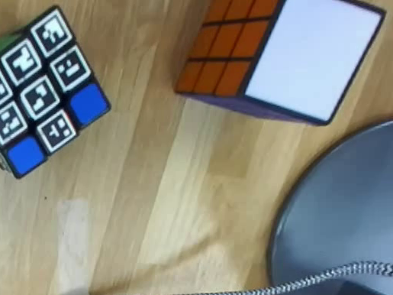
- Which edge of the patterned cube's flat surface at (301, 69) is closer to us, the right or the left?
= left
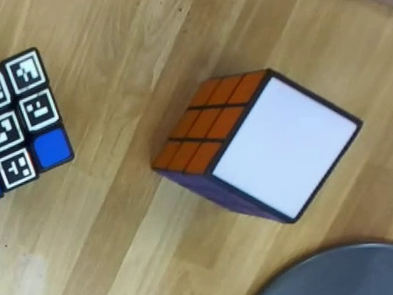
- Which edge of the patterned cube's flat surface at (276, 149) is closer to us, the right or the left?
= left
